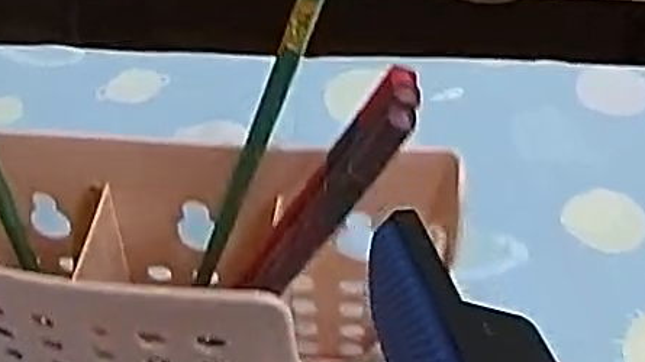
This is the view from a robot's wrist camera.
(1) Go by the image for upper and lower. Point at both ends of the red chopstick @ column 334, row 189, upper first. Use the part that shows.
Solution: column 418, row 75 and column 247, row 300
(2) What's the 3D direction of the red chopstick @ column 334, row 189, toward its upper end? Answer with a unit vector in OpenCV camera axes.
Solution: x=0.43, y=-0.59, z=-0.69
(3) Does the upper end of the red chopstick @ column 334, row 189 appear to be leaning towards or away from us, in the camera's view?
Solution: Towards us
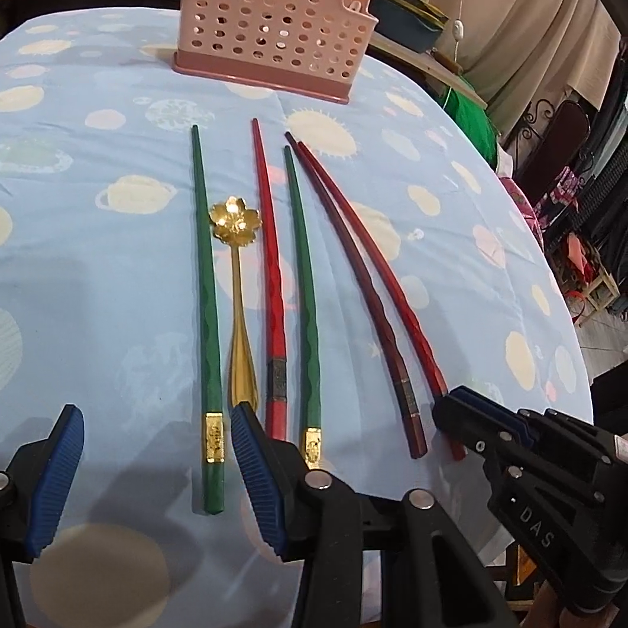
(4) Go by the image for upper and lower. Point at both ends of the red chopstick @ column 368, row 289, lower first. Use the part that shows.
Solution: column 419, row 458 and column 287, row 132
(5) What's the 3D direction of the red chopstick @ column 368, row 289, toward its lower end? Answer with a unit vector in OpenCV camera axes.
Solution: x=0.29, y=0.87, z=-0.39
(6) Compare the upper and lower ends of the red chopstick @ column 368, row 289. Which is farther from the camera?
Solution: The upper end
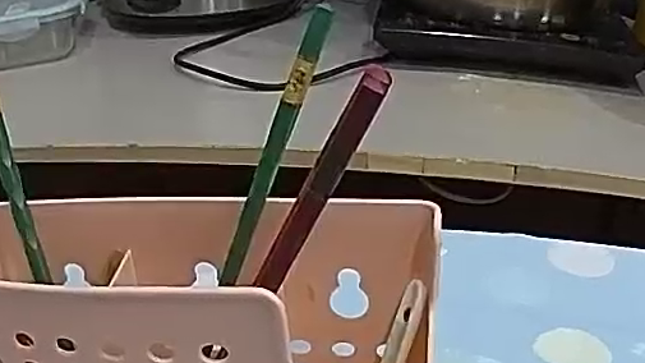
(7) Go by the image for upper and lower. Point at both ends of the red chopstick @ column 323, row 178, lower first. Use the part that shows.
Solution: column 262, row 291 and column 383, row 67
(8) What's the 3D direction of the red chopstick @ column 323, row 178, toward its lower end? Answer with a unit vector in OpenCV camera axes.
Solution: x=-0.42, y=0.77, z=0.48
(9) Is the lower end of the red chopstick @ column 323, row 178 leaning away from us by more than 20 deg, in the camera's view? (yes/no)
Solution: Yes
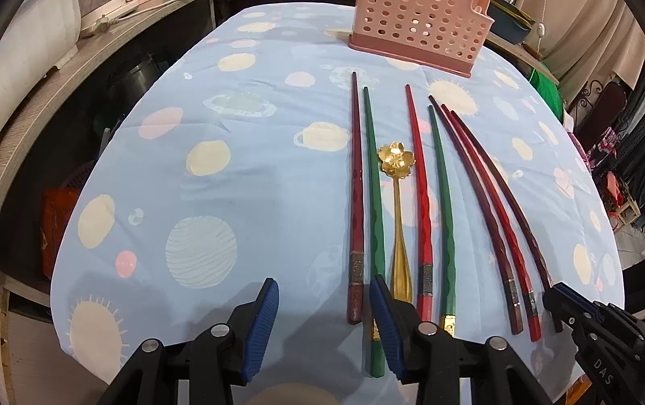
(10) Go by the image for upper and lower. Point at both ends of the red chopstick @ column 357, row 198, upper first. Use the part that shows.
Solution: column 353, row 72 and column 354, row 324
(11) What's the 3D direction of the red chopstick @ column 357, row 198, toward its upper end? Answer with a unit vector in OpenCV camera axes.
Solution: x=0.07, y=-0.85, z=0.53
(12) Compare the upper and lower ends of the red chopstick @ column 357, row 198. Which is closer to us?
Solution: The lower end
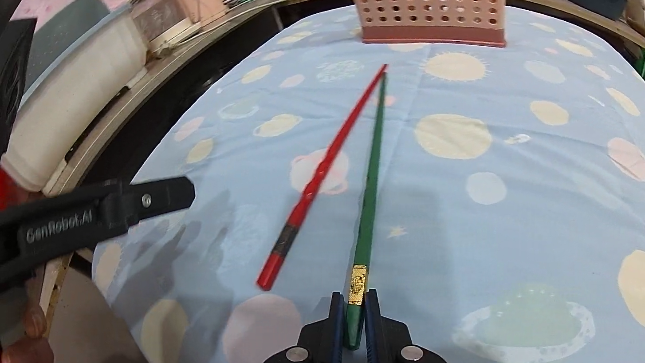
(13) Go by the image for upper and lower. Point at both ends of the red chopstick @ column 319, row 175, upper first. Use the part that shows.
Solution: column 385, row 65 and column 261, row 289
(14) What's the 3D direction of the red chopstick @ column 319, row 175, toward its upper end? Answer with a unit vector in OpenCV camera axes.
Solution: x=0.39, y=-0.74, z=0.55
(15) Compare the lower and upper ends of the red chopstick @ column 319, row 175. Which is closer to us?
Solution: The lower end
